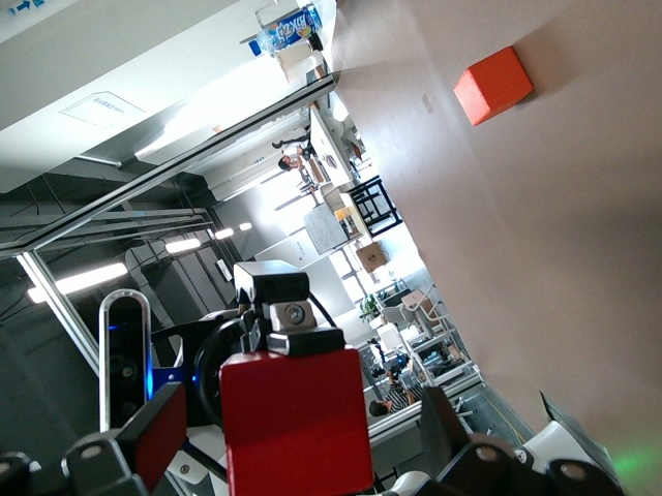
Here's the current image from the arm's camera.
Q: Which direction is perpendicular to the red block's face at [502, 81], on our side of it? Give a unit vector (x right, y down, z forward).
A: x=-0.08, y=0.07, z=-0.99
